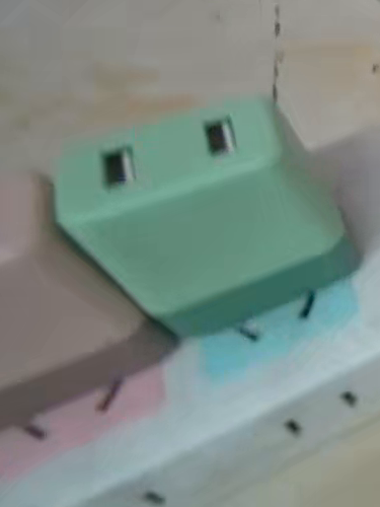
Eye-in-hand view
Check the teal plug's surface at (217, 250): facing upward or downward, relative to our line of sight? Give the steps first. Normal (right, down, forward): (0.08, 0.70, -0.71)
Result: Downward
